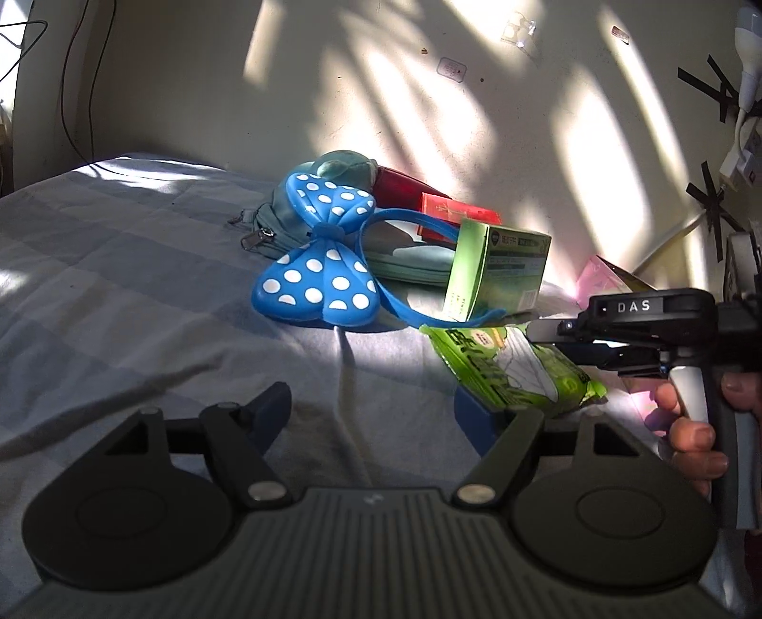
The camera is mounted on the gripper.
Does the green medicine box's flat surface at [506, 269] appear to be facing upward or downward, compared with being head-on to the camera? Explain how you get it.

Normal (right, down, forward): [0.63, 0.34, -0.69]
Result: down

